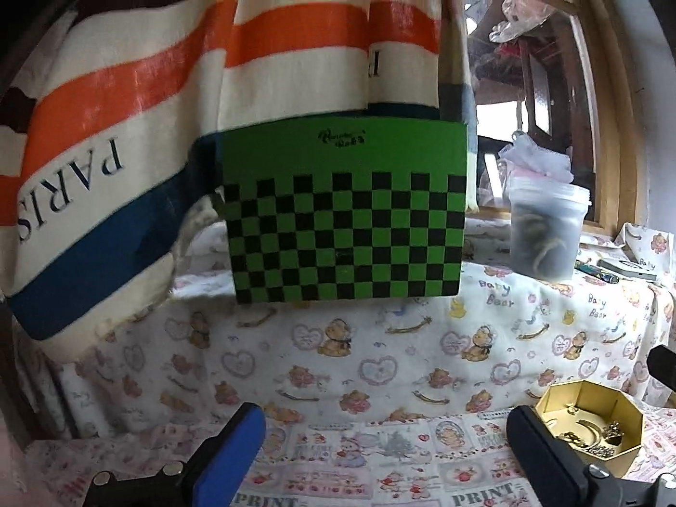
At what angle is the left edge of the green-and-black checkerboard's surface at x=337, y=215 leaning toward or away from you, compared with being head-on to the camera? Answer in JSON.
{"direction": "away", "degrees": 3}

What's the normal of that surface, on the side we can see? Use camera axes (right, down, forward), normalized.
[-0.04, 0.22, -0.97]

